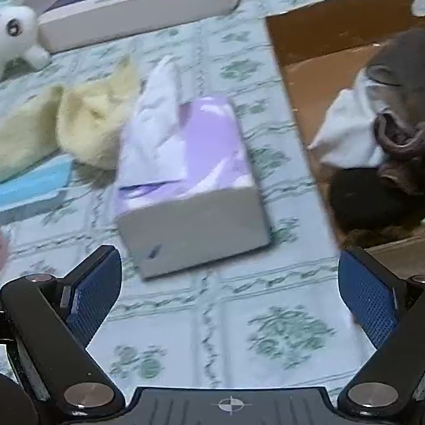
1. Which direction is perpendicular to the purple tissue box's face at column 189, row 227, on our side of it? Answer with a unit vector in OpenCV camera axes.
(0.08, 0.61, -0.79)
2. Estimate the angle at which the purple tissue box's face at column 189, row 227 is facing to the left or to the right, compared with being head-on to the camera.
Right by 3 degrees
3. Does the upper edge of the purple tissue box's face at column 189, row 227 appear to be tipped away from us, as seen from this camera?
No
